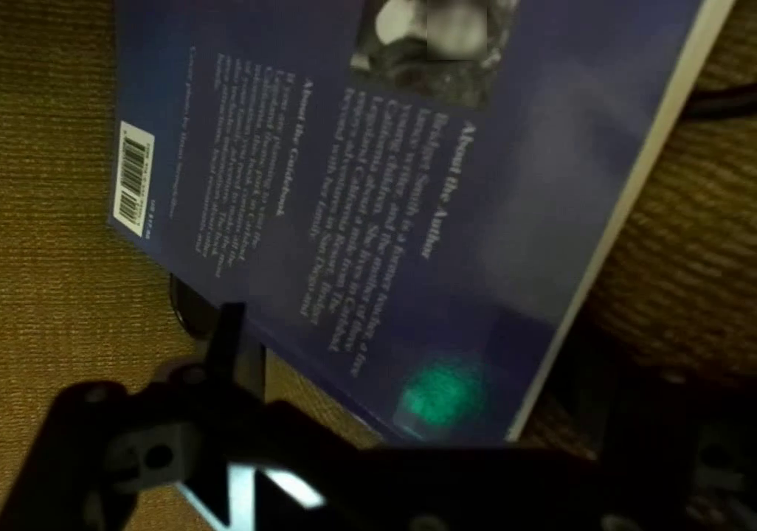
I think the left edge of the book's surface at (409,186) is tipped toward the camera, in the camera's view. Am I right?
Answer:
no
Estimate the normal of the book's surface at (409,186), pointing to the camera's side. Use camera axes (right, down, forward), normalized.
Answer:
(-0.59, 0.08, -0.80)
